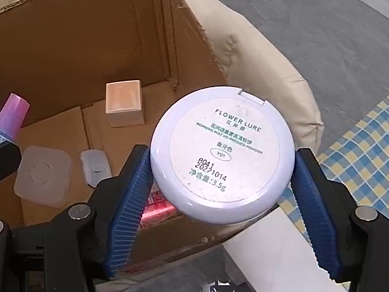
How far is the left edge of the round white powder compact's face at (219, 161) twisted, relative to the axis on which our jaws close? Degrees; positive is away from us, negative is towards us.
1
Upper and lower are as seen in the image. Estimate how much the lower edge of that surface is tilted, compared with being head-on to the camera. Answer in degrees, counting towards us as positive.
16
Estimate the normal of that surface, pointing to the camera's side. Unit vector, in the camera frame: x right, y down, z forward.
[-0.08, -0.32, -0.94]
